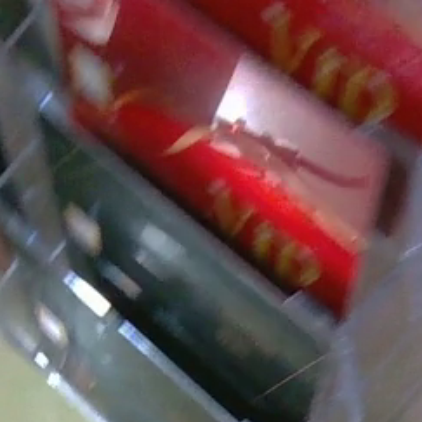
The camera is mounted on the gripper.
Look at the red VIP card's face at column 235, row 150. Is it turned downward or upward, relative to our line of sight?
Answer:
down
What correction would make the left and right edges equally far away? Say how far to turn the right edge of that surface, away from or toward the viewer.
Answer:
turn it away from the viewer by 47 degrees
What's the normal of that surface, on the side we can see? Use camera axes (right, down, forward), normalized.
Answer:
(-0.75, 0.21, -0.63)
